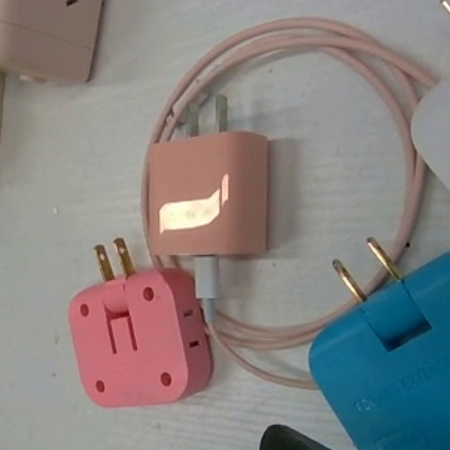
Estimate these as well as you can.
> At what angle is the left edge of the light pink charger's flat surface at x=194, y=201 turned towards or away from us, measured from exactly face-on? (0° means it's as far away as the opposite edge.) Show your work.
Normal (right, down, forward): x=-0.51, y=-0.01, z=-0.86
Result: 33 deg away
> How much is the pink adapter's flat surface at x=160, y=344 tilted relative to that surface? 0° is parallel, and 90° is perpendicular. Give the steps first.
Normal (right, down, forward): x=-0.54, y=0.00, z=-0.84
Other normal: x=-0.51, y=-0.01, z=-0.86
Result: 2 deg
